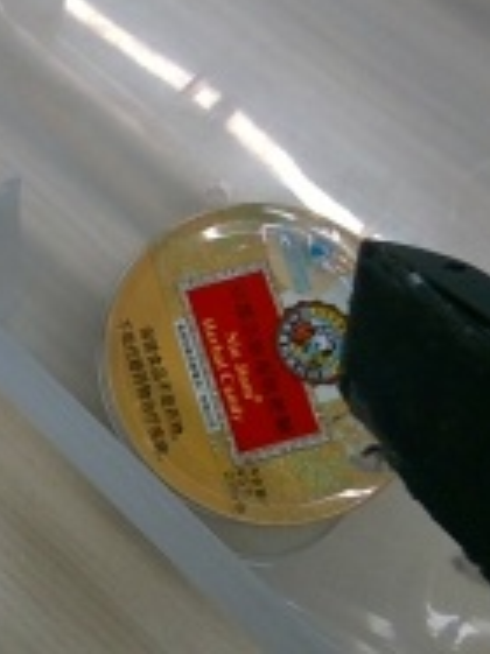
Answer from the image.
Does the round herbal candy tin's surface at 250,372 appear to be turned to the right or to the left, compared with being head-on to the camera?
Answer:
Right.
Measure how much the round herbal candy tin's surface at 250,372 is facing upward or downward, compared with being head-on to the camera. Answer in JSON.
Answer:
{"direction": "up", "degrees": 6}
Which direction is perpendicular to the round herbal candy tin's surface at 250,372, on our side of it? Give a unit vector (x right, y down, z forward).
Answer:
(0.25, -0.16, -0.96)
